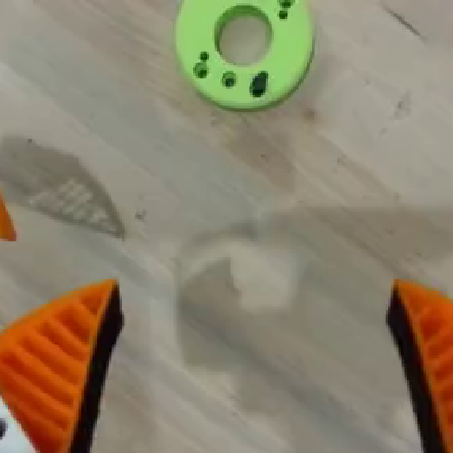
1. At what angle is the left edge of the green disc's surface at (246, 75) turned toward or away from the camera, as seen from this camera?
away from the camera by 3 degrees
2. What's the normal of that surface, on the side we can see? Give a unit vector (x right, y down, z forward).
x=-0.09, y=0.01, z=-1.00
